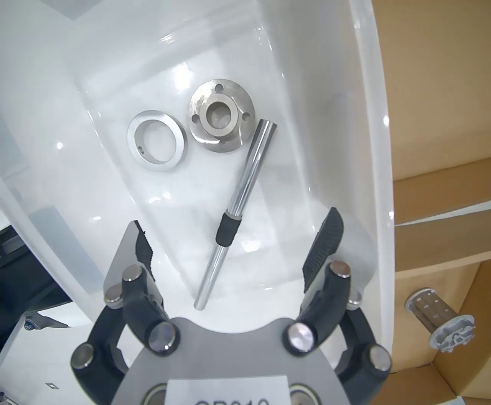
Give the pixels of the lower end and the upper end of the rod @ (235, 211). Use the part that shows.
(199, 310) and (268, 120)
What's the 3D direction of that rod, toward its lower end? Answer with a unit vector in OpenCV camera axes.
[-0.33, 0.87, 0.36]
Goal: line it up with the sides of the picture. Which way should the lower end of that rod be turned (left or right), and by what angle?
Turn it 20° right.
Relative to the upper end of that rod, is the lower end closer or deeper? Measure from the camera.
Deeper.
